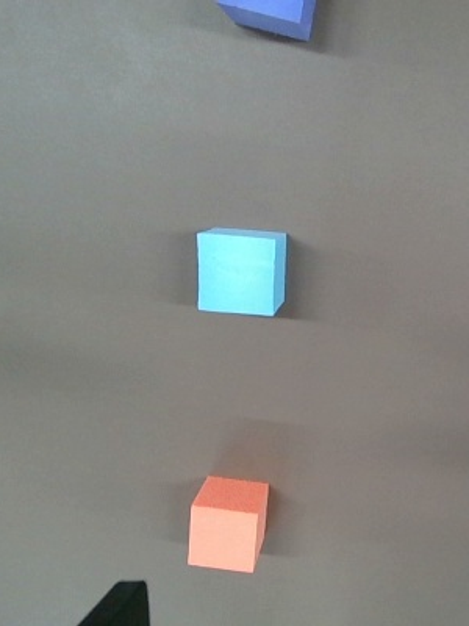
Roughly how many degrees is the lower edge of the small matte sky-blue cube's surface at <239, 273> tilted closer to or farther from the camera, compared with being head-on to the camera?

8° farther

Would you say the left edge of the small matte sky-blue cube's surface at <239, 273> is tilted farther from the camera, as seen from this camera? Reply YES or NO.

YES

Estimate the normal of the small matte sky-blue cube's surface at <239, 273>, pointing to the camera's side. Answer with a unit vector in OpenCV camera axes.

[-0.23, 0.19, -0.96]

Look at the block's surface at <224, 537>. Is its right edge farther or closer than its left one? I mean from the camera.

closer

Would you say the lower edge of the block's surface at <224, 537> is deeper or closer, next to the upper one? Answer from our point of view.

deeper

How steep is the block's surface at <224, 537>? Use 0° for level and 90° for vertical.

3°

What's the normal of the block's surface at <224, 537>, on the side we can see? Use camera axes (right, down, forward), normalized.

[-0.21, 0.16, -0.96]

